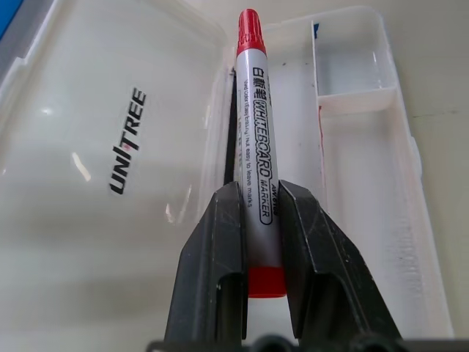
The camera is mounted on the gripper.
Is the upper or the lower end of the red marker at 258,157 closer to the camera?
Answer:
The lower end.
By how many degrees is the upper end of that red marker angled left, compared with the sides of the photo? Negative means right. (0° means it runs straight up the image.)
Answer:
3
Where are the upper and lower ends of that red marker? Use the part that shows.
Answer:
250,8 and 266,297
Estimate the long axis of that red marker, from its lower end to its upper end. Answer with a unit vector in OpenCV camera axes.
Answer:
[-0.02, -0.92, 0.39]
